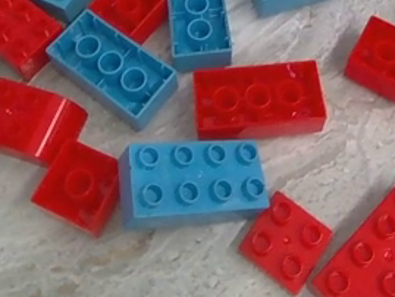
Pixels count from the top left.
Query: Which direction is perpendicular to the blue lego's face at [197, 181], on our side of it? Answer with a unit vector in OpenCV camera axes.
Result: [0.34, -0.36, -0.87]
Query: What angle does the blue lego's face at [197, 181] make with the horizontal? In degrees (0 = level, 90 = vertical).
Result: 23°.
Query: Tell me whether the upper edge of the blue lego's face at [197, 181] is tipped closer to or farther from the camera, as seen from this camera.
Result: Farther.
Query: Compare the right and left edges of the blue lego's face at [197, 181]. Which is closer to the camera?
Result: Left.
